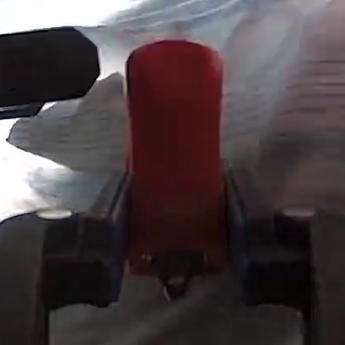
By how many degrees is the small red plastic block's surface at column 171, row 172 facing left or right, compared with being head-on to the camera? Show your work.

Normal (right, down, forward): x=0.05, y=-0.06, z=-1.00
Result: right by 3°

